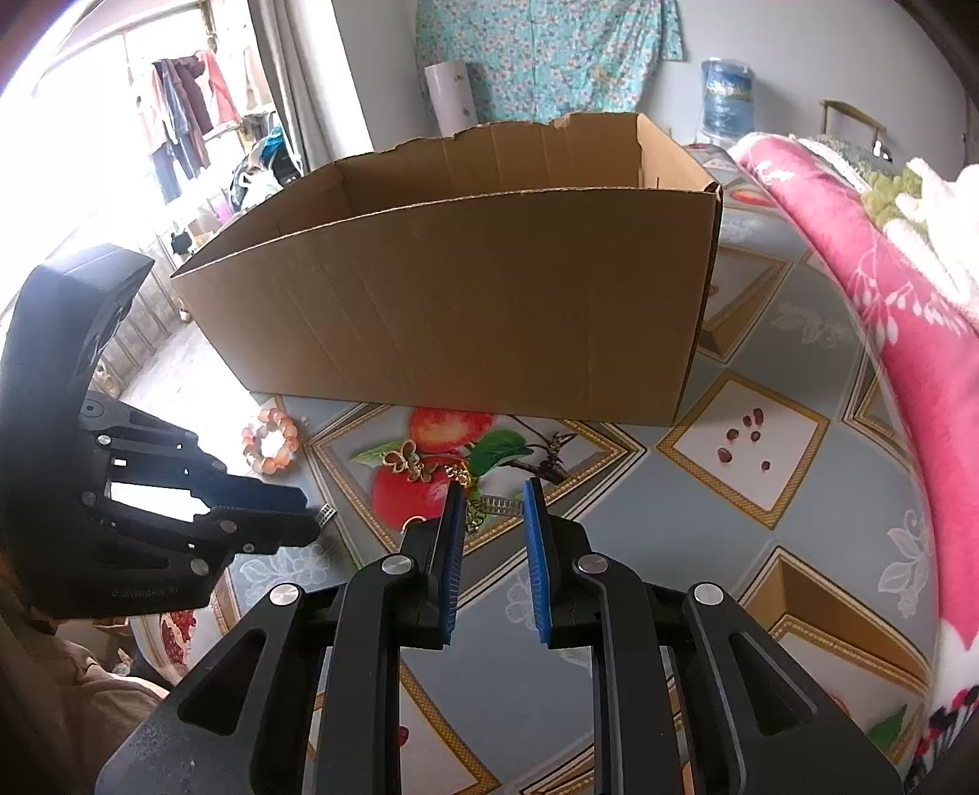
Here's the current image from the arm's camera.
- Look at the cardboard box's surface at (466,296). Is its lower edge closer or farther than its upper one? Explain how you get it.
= Normal (right, down, forward): [-0.24, 0.78, -0.58]
Result: farther
